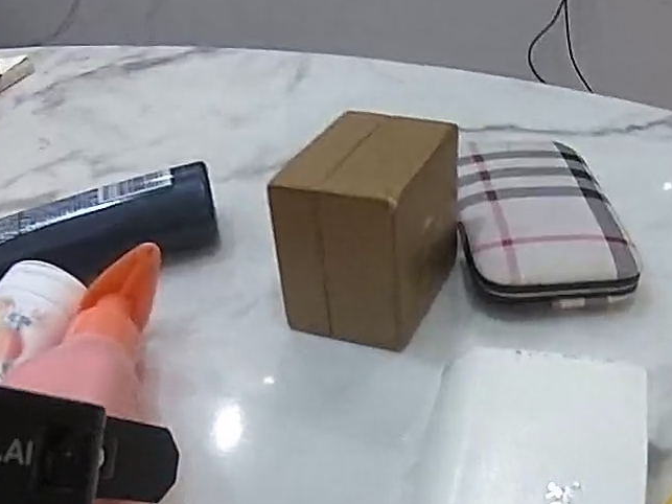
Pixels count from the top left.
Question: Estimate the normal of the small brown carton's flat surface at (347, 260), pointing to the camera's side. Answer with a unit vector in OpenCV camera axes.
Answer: x=-0.43, y=0.52, z=-0.74

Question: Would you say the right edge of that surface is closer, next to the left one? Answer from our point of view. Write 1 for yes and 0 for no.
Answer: 1

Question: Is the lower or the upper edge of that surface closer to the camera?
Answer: Upper.

